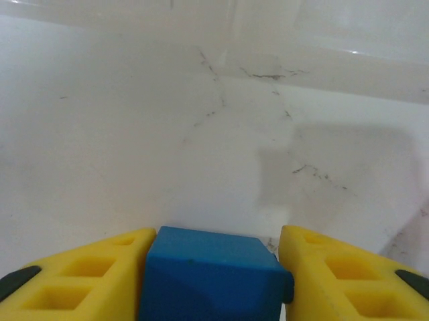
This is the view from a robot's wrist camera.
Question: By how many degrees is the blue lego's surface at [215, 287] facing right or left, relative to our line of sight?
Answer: 3 deg right.

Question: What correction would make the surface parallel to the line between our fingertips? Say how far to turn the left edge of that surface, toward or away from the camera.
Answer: Turn it 4 deg away from the camera.

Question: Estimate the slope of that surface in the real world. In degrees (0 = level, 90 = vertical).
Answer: 3 deg.

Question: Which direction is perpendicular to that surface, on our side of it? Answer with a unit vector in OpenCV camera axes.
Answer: (0.05, 0.04, -1.00)

